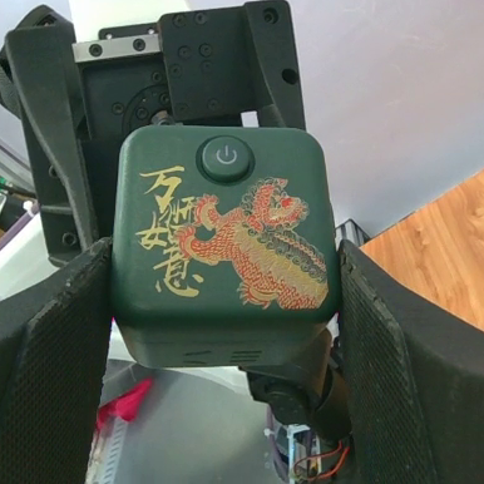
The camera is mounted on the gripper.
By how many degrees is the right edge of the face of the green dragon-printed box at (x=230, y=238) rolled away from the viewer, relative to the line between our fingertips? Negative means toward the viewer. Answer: 4
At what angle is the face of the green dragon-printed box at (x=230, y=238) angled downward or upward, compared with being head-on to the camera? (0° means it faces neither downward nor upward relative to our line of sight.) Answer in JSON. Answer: {"direction": "up", "degrees": 22}
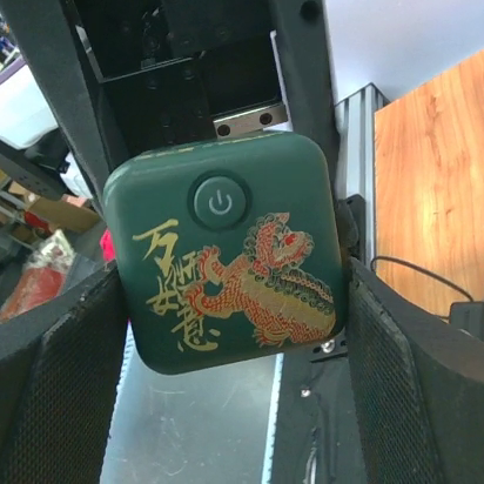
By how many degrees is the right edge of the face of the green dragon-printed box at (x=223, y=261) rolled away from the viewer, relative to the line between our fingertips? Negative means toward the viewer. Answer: 4
